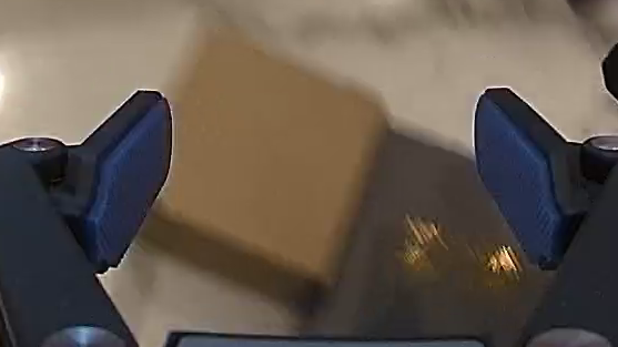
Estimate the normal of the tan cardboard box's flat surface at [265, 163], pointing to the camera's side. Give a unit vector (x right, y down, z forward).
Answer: x=0.24, y=-0.30, z=-0.92
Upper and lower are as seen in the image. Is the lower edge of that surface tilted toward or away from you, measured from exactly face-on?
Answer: Toward
